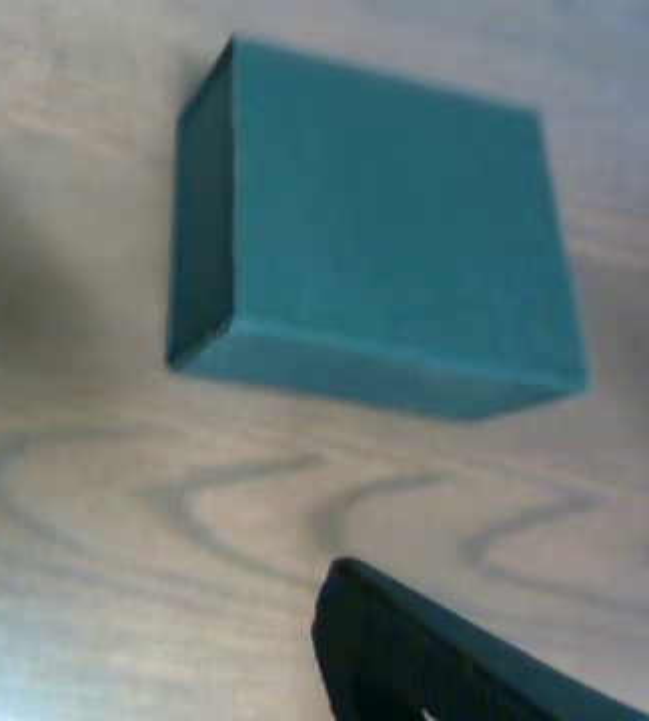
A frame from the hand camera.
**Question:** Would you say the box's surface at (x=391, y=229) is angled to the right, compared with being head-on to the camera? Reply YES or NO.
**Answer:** YES

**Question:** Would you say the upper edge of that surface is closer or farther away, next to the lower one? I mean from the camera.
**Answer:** Farther away

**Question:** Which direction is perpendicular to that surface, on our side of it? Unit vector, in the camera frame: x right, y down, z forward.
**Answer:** (0.55, -0.29, -0.78)

